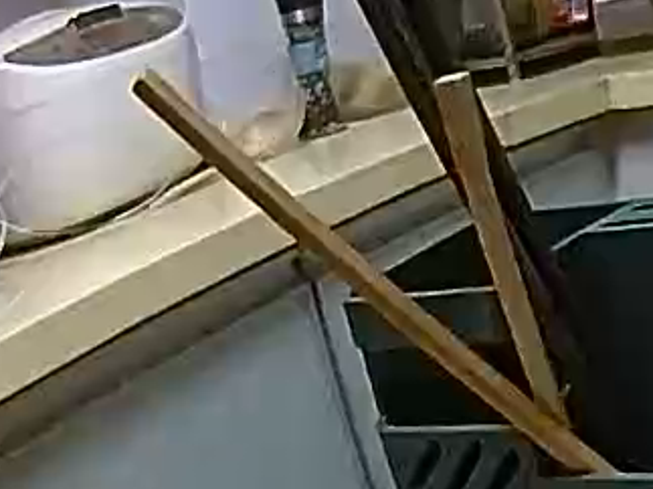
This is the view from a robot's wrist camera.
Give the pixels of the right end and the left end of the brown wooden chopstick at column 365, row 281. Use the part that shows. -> column 603, row 480 and column 139, row 76
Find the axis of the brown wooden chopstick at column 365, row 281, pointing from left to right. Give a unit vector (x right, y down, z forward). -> (0.77, 0.64, -0.03)
